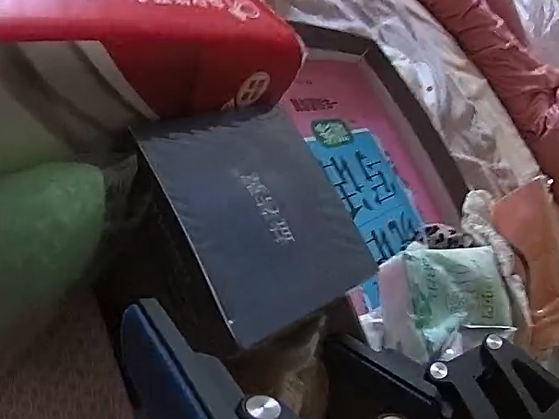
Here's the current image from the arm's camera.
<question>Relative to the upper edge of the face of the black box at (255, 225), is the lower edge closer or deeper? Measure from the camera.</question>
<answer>closer</answer>
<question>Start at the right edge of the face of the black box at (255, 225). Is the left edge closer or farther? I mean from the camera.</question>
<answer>closer</answer>
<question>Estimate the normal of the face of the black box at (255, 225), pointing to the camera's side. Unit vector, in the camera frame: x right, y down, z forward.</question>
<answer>x=0.57, y=-0.52, z=-0.64</answer>
